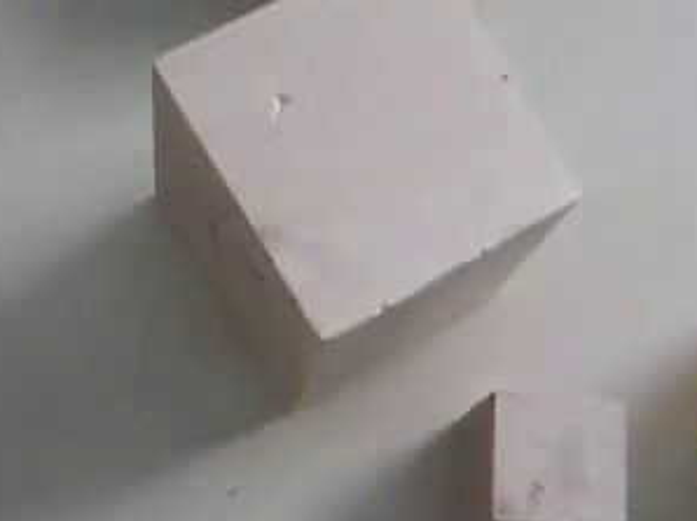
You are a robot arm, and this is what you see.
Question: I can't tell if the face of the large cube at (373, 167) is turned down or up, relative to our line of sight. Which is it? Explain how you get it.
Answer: Normal (right, down, forward): (0.18, -0.34, -0.92)
Result: Up.

